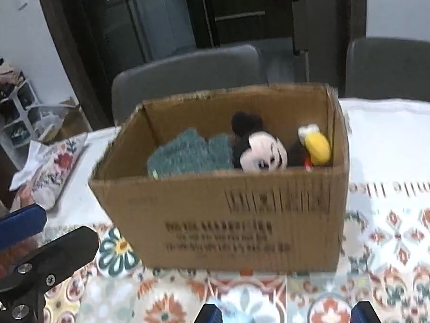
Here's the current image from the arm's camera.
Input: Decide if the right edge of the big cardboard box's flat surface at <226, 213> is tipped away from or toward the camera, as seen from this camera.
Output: Toward
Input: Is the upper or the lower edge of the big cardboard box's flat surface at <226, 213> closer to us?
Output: Upper
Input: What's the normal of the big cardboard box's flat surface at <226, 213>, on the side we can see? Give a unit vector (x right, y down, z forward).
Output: x=-0.21, y=0.65, z=-0.73
